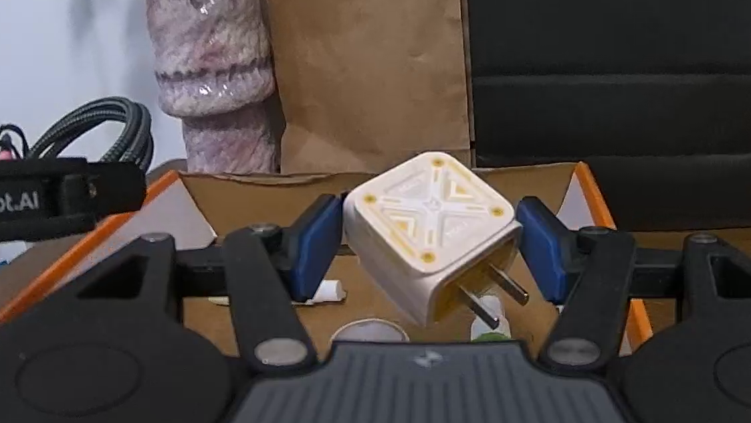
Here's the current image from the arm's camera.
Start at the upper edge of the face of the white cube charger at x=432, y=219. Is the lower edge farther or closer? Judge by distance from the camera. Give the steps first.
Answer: Normal (right, down, forward): (-0.07, -0.69, -0.72)
Result: Closer
